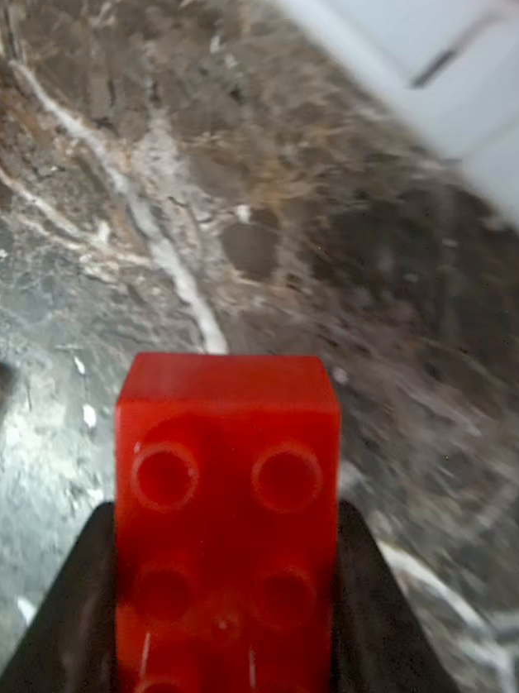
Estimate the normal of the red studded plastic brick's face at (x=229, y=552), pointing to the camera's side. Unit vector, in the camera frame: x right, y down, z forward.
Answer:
(0.04, 0.23, -0.97)
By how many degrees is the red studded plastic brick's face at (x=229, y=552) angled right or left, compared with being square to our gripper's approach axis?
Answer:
Left by 2°.
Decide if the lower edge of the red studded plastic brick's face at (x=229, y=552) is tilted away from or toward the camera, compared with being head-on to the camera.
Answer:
Away.
